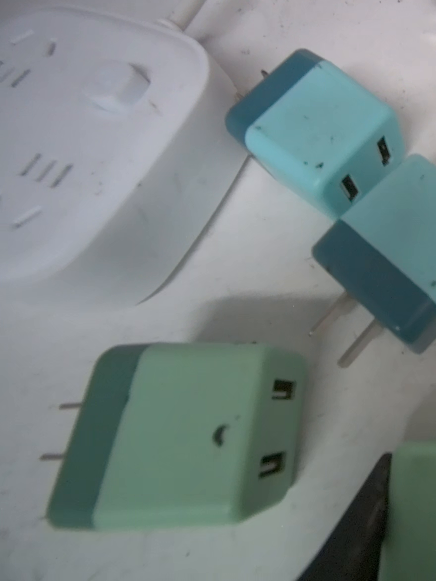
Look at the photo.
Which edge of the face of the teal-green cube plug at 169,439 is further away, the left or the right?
the left edge
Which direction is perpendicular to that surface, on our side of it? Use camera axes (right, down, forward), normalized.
(-0.56, -0.30, -0.77)
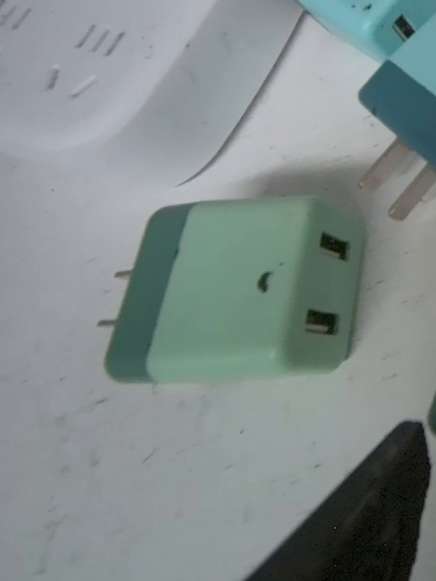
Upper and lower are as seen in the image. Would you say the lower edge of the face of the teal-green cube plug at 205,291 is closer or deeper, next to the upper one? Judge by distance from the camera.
closer
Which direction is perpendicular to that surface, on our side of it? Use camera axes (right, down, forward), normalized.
(-0.66, -0.19, -0.72)
